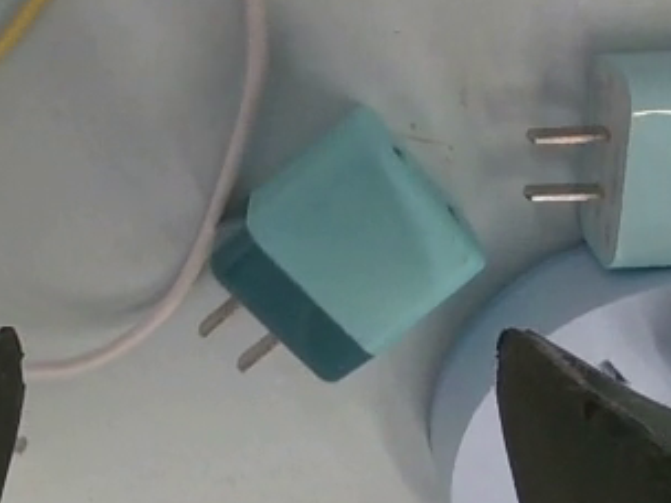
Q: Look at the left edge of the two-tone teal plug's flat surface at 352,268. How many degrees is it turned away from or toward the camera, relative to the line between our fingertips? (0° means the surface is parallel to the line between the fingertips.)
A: away from the camera by 1 degree
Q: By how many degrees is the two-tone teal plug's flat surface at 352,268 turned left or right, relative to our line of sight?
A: right by 4 degrees
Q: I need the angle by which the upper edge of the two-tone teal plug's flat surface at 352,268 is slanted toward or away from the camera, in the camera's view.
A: toward the camera by 23 degrees
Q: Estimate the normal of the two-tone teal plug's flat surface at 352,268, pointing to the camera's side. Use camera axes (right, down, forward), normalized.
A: (0.05, 0.37, -0.93)
